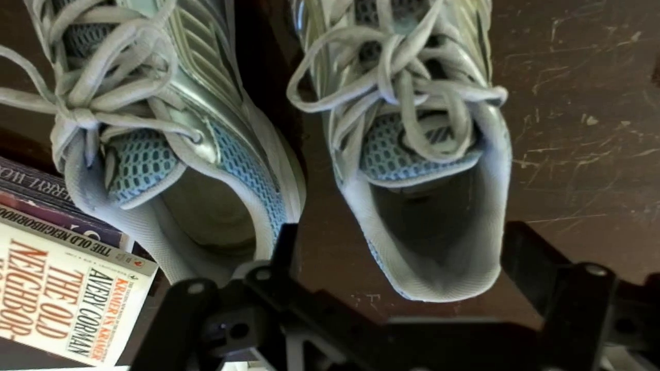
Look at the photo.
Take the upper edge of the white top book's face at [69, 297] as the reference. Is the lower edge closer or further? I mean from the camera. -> Further
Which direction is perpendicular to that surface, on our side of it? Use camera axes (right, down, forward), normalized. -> [0.00, 0.48, -0.88]
